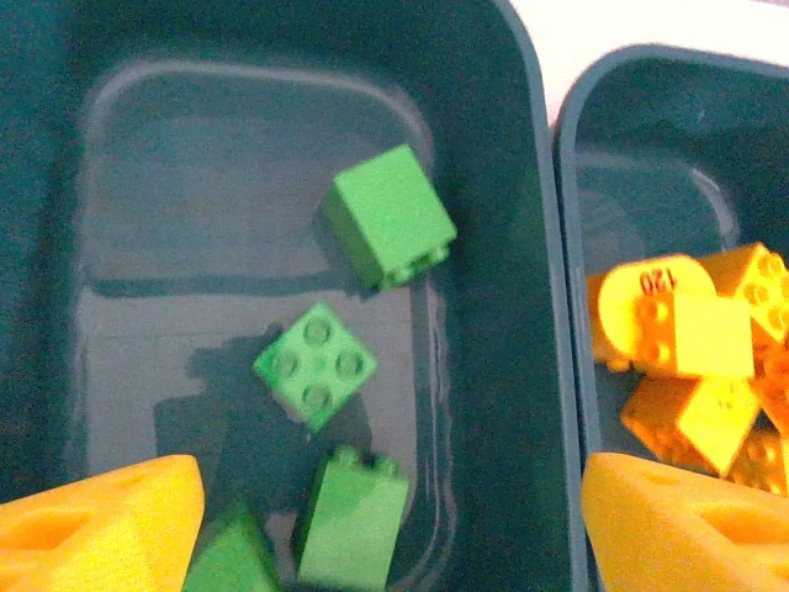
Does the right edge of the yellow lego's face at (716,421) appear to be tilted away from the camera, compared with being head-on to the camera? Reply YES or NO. YES
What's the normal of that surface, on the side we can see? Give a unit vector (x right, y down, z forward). (0.30, -0.13, -0.95)
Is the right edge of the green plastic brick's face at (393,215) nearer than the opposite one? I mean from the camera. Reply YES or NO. NO
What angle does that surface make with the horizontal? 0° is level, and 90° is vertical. 0°
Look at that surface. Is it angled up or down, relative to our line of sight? up
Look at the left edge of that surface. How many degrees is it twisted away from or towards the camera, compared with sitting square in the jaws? 16° towards
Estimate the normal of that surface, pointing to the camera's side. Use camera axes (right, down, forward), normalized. (0.29, -0.14, -0.95)
